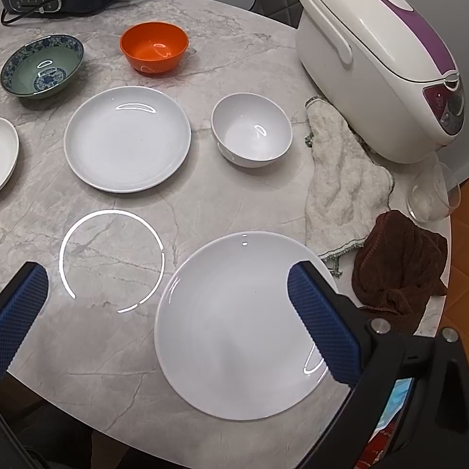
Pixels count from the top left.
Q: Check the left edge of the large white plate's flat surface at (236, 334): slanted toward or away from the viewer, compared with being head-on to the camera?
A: Toward.
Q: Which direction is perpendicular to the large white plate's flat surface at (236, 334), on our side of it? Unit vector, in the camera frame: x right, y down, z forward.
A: x=0.22, y=-0.26, z=-0.94
